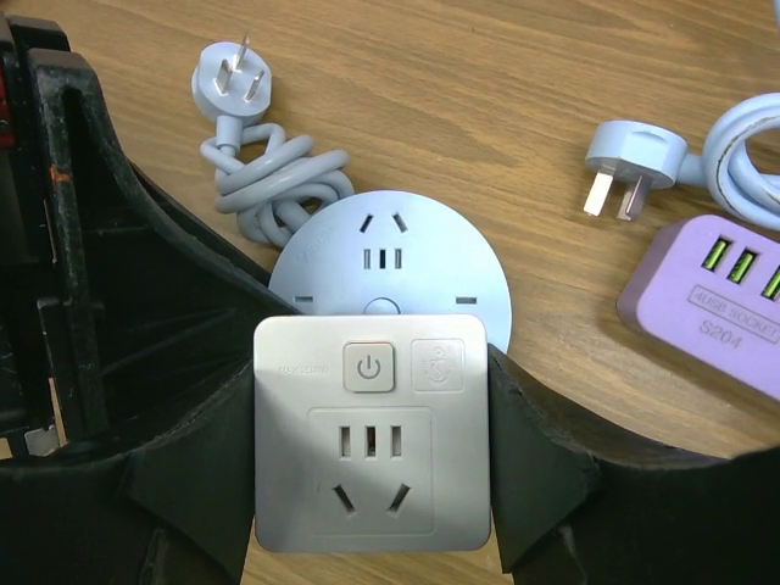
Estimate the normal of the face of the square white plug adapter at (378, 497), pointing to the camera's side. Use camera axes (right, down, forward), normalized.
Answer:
x=-0.01, y=-0.10, z=-0.99
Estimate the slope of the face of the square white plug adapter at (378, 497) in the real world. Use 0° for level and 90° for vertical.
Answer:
7 degrees
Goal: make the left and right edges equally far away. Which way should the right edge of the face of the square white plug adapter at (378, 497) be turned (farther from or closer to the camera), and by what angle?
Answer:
turn it farther from the camera by 2 degrees
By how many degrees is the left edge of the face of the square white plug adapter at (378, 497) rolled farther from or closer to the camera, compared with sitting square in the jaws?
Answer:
0 degrees
